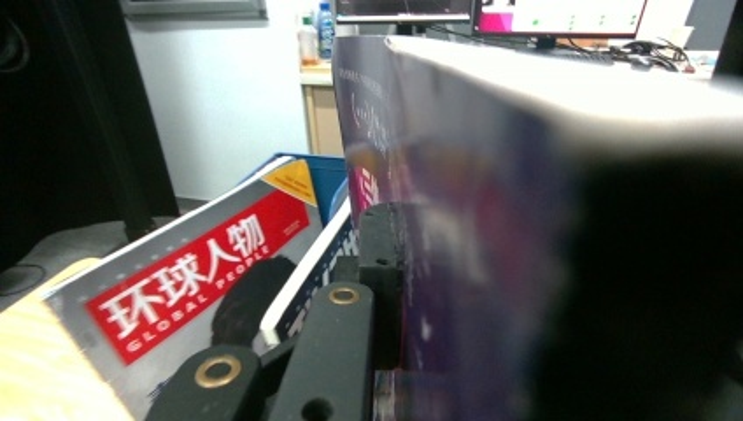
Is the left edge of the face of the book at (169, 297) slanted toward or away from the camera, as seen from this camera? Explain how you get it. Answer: Normal (right, down, forward): x=0.79, y=0.00, z=-0.61
Result: toward the camera
